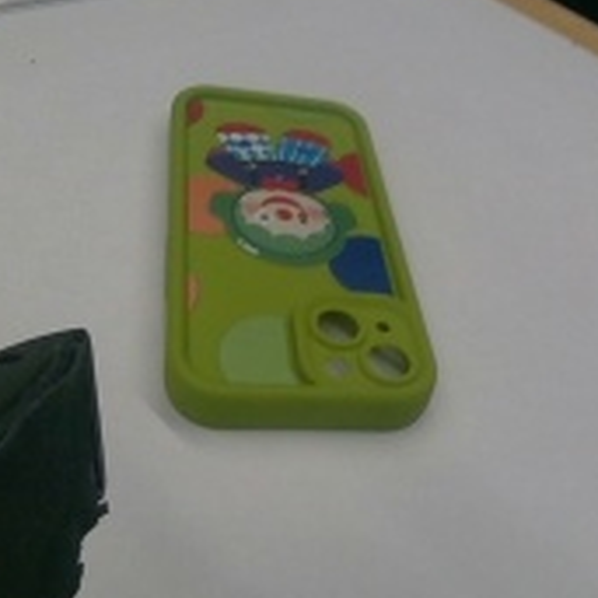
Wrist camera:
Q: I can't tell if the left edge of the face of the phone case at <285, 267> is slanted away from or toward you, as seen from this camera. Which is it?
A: Toward.
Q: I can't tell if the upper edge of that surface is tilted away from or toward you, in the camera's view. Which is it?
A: Away.
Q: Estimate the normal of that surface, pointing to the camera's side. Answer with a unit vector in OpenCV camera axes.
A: (0.16, -0.70, -0.69)
